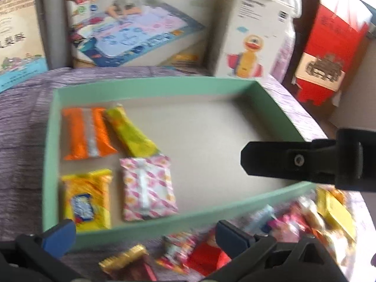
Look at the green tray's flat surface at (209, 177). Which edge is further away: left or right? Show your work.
Normal (right, down, forward): (0.30, -0.64, -0.71)
Result: The right edge.
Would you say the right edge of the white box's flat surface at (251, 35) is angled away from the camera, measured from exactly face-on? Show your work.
Normal (right, down, forward): (0.08, 0.74, -0.67)
Result: Yes.
